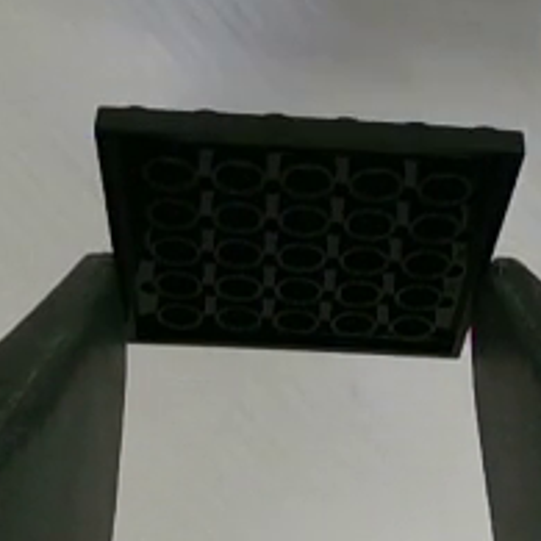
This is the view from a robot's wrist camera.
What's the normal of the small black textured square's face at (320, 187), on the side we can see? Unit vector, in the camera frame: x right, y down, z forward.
[-0.04, 0.81, -0.59]
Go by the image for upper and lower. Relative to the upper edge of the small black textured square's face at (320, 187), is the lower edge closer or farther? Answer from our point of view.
Farther
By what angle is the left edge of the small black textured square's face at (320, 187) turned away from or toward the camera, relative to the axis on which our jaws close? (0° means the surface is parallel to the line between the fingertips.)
Away by 1 degree
